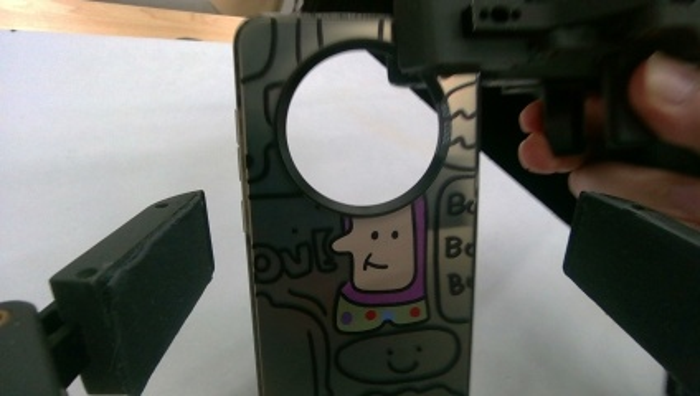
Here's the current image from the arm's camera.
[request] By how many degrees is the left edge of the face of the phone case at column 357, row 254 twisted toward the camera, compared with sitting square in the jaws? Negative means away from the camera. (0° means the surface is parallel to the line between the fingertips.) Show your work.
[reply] Normal (right, down, forward): x=0.10, y=0.13, z=-0.99
Line between the fingertips: x=1.00, y=0.00, z=0.00
Result: 6
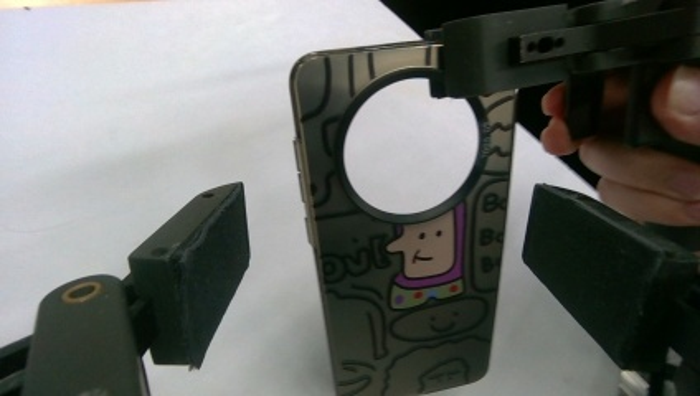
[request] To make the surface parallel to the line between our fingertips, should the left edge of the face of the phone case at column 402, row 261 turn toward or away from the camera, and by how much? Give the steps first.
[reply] Normal (right, down, forward): x=0.16, y=0.36, z=-0.92
Line between the fingertips: x=1.00, y=0.00, z=0.00
Result: turn it away from the camera by 9 degrees
